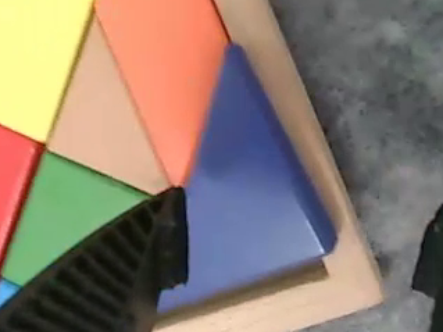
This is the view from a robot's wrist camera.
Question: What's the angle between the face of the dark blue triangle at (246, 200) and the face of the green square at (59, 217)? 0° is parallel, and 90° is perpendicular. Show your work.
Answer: Normal (right, down, forward): x=-0.25, y=0.30, z=-0.92
Other normal: x=-0.21, y=0.27, z=-0.94
Result: 2 degrees

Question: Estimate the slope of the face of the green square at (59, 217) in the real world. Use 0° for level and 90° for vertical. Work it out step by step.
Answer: Normal (right, down, forward): x=-0.21, y=0.27, z=-0.94
Up: x=-0.23, y=0.26, z=-0.94
Result: 1 degree

